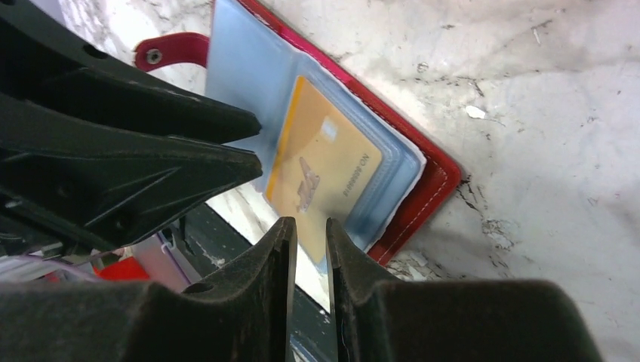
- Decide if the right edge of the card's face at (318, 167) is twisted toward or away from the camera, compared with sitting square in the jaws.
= toward
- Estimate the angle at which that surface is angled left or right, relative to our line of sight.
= 50° left
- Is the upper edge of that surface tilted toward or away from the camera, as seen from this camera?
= toward
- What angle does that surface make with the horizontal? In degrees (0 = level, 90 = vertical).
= 3°
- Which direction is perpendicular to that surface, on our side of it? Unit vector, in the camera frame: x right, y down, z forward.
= [-0.73, 0.27, -0.62]
